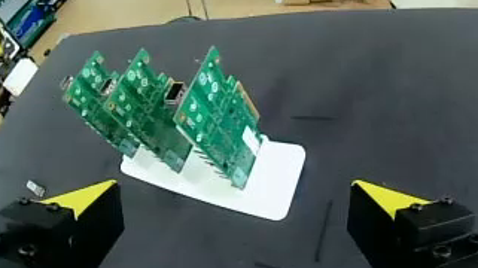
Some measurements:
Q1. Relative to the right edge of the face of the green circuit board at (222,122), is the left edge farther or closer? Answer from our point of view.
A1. closer

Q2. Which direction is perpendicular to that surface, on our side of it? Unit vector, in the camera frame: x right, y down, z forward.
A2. (0.86, 0.13, -0.50)

